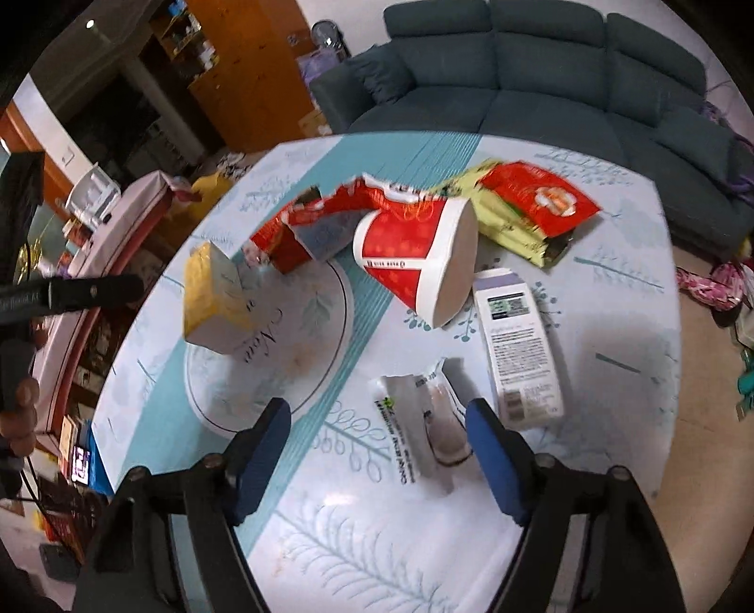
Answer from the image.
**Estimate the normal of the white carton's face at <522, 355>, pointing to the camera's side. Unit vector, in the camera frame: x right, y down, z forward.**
(-0.28, -0.51, -0.81)

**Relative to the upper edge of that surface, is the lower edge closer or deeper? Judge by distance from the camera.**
closer

